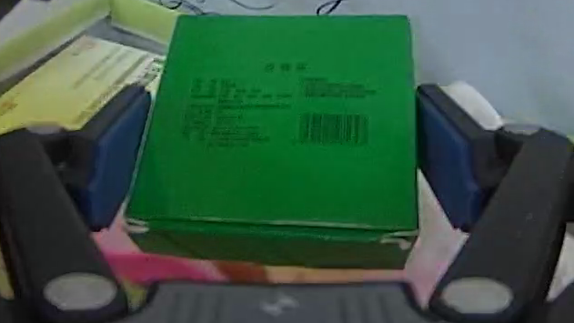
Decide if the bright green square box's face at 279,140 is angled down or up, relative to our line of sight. up
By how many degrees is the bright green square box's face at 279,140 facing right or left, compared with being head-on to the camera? 6° left
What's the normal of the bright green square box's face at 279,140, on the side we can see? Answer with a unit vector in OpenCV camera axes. [-0.08, -0.49, -0.87]
